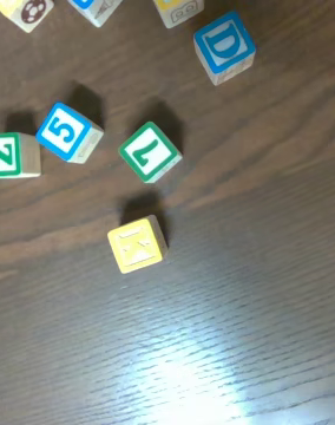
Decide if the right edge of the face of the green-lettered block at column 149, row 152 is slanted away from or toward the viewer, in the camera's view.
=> toward
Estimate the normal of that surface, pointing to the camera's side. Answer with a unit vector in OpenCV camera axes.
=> (-0.15, 0.07, -0.99)
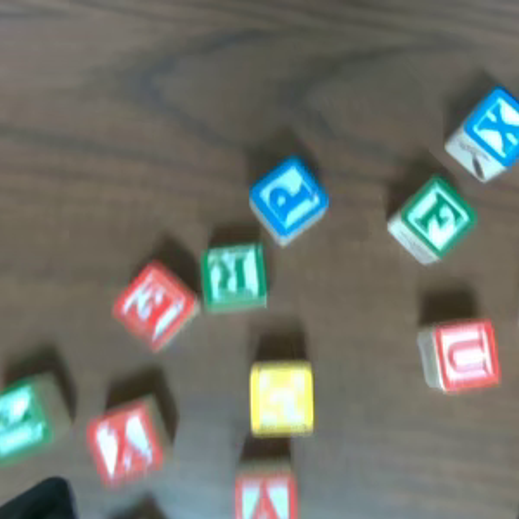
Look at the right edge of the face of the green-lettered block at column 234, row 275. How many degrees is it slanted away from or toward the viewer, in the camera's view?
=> 4° toward
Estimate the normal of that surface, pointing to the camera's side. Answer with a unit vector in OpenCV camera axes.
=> (-0.02, -0.10, -0.99)
